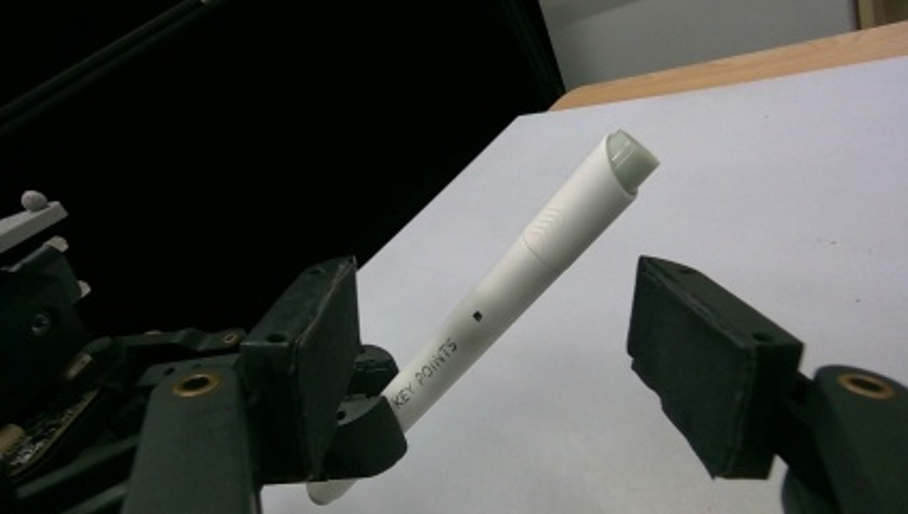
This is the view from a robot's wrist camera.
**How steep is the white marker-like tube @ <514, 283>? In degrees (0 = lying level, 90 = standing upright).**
26 degrees

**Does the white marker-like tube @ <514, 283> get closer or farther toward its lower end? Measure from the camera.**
farther

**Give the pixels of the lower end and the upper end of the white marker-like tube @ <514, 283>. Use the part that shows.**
<391, 417> and <640, 144>

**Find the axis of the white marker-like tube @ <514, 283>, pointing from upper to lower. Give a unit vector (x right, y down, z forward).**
(-0.54, 0.69, 0.48)

